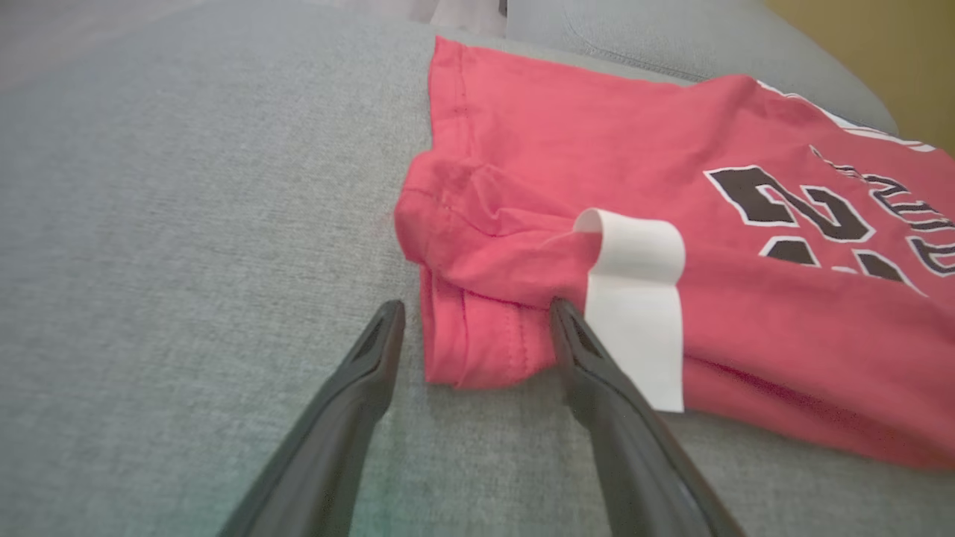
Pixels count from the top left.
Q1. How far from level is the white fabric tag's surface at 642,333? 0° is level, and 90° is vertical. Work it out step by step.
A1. Normal (right, down, forward): [-0.01, -0.29, -0.96]
Up: [0.15, -0.60, -0.79]
Result: 22 deg

